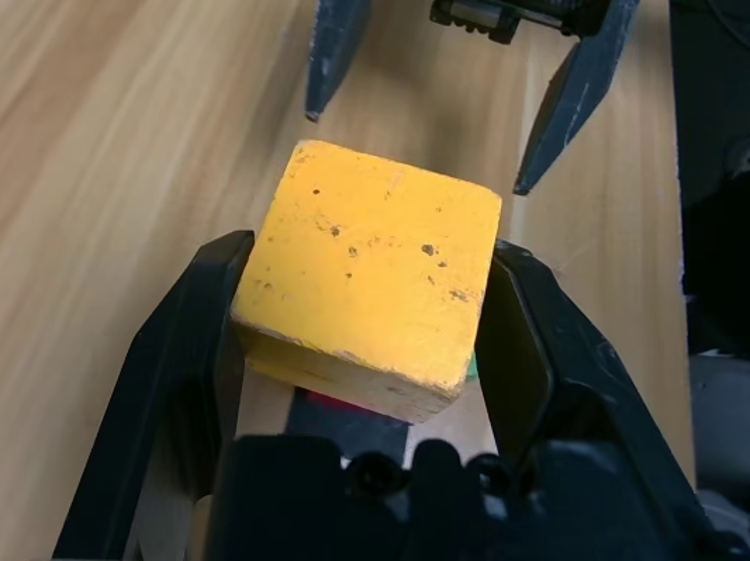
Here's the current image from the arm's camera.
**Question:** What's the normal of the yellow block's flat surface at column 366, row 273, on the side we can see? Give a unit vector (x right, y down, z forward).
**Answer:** [0.10, -0.39, -0.92]

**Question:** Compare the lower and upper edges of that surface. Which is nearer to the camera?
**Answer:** Lower.

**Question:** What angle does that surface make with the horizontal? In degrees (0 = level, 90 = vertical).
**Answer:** 6°.

